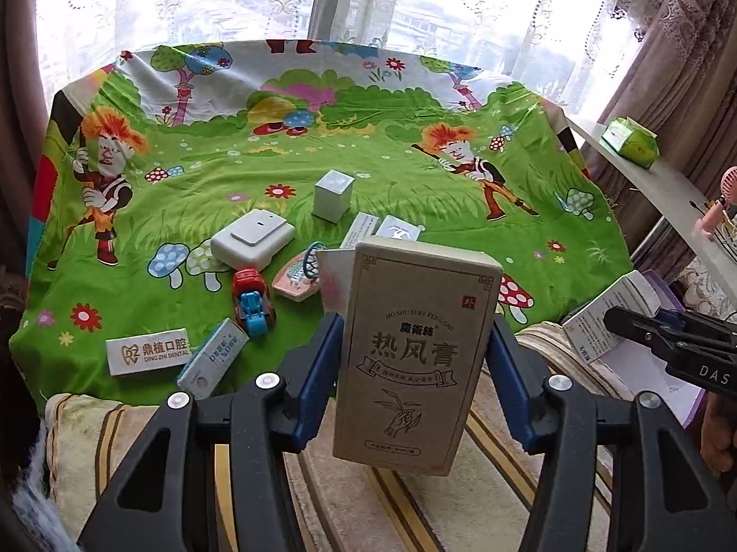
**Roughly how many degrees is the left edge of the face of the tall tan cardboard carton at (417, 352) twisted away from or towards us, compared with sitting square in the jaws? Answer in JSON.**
{"direction": "away", "degrees": 8}

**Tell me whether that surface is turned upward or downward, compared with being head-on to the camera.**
Down

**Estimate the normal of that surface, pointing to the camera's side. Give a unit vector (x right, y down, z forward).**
[-0.26, 0.17, -0.95]

